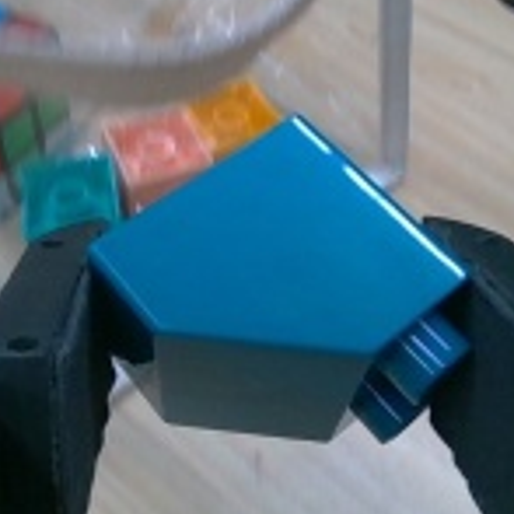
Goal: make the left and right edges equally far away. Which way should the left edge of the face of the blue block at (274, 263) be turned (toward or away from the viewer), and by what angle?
Turn it 4° away from the viewer
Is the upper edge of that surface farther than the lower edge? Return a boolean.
True
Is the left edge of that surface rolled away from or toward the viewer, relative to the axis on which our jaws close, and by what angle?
2° away
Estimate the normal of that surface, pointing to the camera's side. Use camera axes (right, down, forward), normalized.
x=0.04, y=-0.51, z=-0.86
